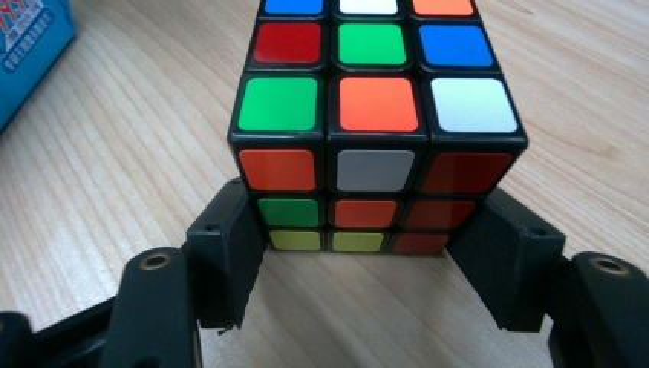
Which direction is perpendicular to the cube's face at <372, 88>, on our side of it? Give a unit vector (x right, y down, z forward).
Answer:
x=0.00, y=-0.46, z=-0.89
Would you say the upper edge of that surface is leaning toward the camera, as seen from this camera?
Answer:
no
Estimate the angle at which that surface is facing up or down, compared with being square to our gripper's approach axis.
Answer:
44 degrees up
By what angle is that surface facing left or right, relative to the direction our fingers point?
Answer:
1 degree left
